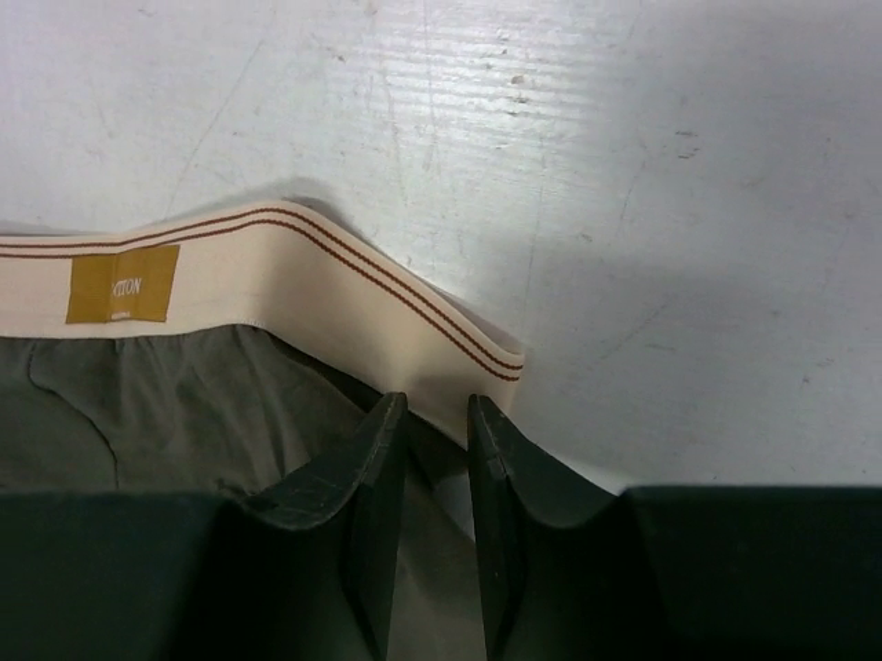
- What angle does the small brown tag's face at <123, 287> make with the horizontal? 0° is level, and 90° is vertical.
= 9 degrees
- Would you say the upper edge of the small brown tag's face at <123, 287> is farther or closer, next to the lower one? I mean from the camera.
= closer
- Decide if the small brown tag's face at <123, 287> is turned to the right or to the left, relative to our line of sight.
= left
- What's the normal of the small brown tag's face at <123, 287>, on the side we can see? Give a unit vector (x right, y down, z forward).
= [-0.28, 0.20, -0.94]
